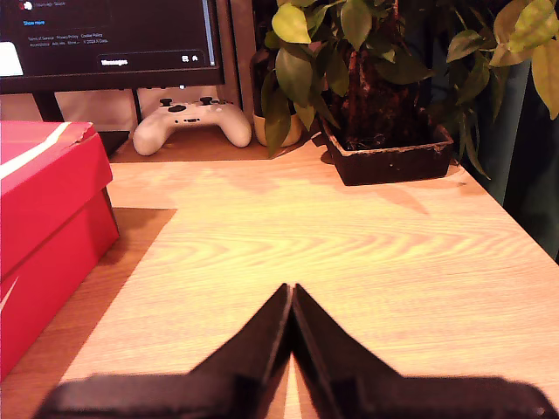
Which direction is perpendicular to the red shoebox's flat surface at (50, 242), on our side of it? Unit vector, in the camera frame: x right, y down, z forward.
(0.99, 0.14, -0.10)
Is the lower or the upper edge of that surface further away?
The lower edge.
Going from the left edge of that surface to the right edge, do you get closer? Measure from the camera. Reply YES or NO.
NO
